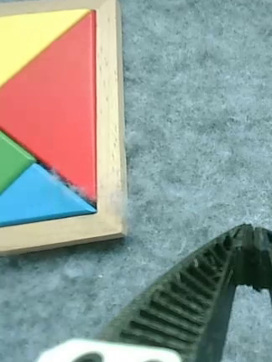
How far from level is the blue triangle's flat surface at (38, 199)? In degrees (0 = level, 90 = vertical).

1°

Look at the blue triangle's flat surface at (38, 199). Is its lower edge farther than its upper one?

No

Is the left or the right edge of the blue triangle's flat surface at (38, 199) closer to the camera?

Right

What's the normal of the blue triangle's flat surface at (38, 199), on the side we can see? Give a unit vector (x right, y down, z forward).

[-0.26, -0.32, -0.91]

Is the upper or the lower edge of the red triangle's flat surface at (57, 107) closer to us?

Lower

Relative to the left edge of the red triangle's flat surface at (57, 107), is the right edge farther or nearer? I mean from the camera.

Nearer

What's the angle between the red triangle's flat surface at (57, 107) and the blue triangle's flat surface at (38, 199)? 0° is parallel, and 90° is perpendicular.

2°

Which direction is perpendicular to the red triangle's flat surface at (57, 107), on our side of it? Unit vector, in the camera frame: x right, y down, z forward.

[-0.24, -0.33, -0.91]

